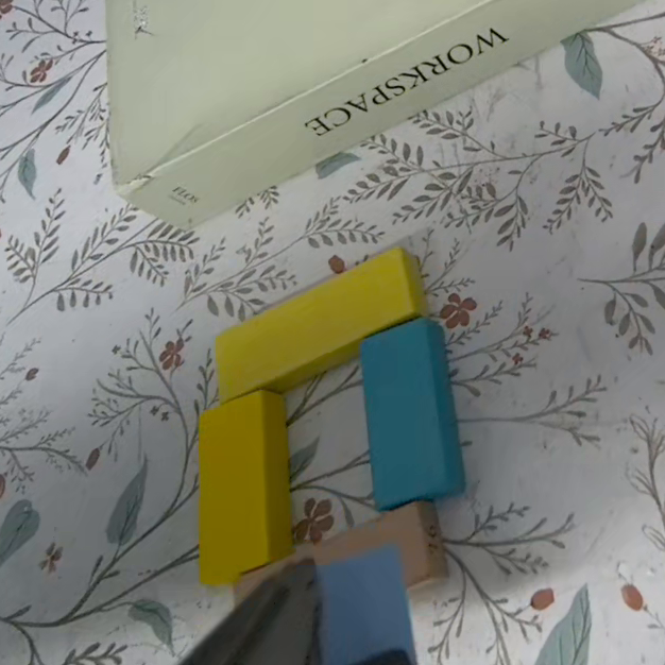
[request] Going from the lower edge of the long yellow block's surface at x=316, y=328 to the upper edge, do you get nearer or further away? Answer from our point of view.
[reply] Further away
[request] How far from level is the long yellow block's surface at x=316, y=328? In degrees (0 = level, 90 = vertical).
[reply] 0 deg
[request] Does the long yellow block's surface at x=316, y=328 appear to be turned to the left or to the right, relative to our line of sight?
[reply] To the left
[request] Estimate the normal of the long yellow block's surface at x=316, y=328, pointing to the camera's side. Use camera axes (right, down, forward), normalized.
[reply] (-0.56, -0.26, -0.79)
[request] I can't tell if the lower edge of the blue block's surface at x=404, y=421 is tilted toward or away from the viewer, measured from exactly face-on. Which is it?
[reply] Toward the viewer
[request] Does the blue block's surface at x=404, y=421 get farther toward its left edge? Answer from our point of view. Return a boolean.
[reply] True
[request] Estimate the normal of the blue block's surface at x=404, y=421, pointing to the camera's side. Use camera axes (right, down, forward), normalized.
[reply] (-0.57, -0.25, -0.79)
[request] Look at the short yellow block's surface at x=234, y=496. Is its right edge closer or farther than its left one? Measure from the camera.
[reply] Closer
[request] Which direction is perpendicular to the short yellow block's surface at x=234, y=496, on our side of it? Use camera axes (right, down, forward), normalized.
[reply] (-0.55, -0.25, -0.79)
